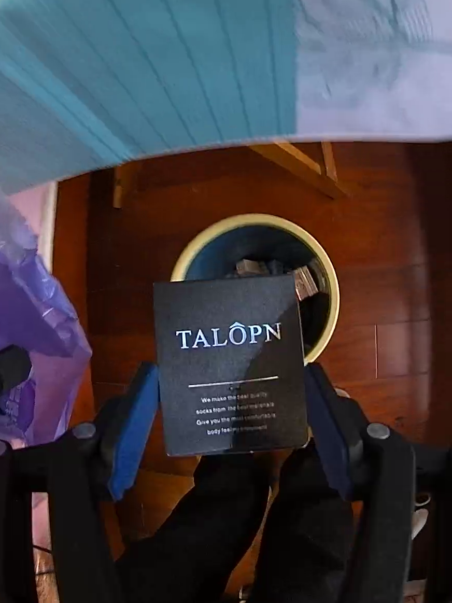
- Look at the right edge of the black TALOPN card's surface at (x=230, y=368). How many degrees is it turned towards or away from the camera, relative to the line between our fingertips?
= away from the camera by 1°
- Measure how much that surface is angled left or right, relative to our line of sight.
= right by 1°
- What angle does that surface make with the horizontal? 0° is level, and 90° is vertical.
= 17°
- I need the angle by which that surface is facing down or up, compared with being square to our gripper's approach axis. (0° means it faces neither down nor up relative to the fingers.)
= up by 32°
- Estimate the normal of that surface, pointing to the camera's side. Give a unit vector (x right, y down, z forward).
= (0.00, -0.25, -0.97)
